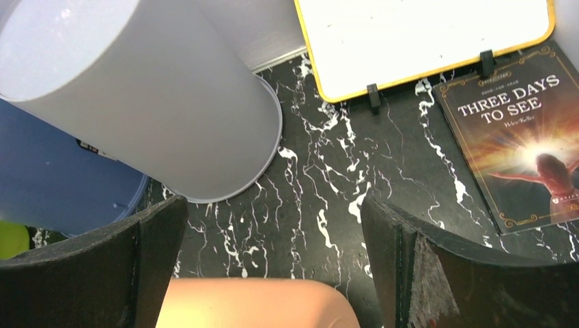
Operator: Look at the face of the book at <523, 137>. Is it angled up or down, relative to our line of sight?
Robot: up
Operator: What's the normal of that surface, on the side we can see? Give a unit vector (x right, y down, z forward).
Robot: x=-0.37, y=-0.31, z=-0.88
